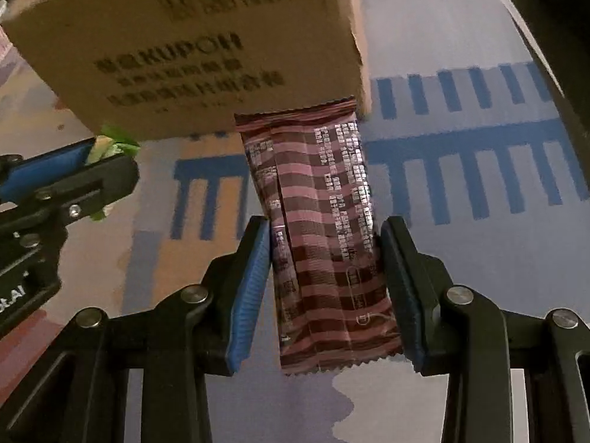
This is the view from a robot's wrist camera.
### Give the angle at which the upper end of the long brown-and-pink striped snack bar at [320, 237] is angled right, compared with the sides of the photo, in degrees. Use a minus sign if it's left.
-10

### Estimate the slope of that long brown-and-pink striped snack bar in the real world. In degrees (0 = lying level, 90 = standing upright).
15 degrees

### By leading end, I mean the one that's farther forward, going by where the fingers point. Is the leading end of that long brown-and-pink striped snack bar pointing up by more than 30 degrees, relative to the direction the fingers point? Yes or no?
Yes

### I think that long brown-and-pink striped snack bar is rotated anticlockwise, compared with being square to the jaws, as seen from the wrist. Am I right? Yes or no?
Yes

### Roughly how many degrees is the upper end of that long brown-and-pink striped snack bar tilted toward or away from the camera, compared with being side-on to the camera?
6 degrees away

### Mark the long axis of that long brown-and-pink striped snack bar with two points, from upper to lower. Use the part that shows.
[299, 106] and [343, 367]

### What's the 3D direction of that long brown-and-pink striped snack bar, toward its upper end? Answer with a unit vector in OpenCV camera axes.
x=-0.15, y=-0.98, z=0.14

